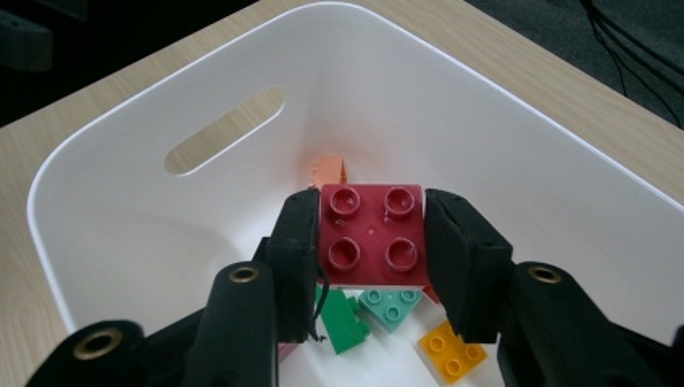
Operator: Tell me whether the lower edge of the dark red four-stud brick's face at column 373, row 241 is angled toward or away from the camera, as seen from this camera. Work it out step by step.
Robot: Normal (right, down, forward): [-0.05, -0.34, -0.94]
Result: Toward the camera.
